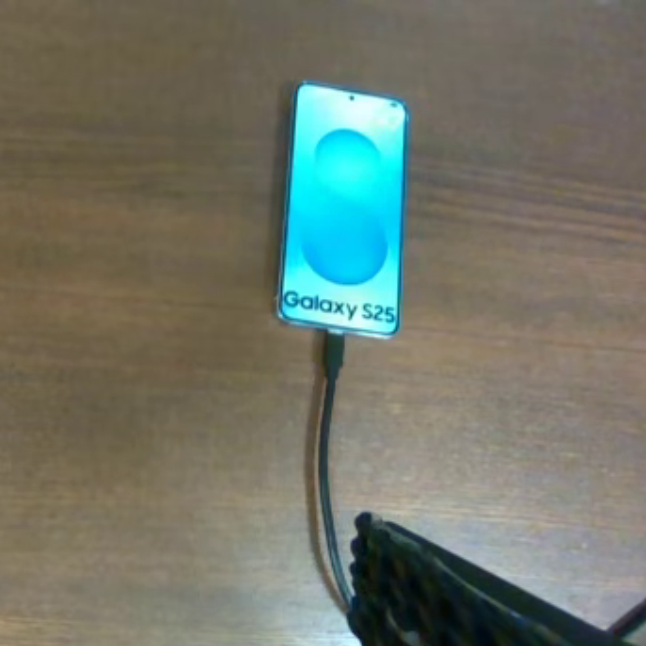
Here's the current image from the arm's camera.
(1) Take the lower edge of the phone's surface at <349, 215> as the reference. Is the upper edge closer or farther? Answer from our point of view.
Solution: farther
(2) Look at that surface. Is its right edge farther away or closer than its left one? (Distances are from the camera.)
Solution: farther away
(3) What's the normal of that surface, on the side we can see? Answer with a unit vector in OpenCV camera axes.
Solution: x=0.45, y=-0.20, z=-0.87
